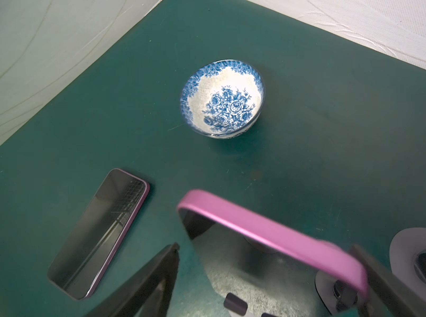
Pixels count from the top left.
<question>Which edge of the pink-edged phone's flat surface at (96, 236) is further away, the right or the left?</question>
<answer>Left.</answer>
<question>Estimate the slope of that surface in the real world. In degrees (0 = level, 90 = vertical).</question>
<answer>2 degrees.</answer>
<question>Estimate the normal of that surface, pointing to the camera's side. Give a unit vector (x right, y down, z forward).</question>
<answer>[-0.33, -0.31, -0.89]</answer>
